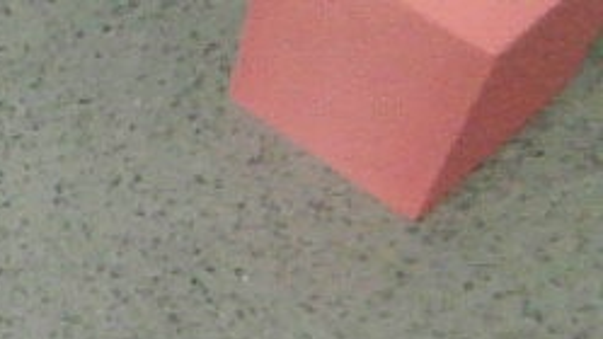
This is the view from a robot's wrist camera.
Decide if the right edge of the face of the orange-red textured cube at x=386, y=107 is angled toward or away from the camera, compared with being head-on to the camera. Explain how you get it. Normal (right, down, forward): x=-0.62, y=0.55, z=-0.56
Result: toward the camera
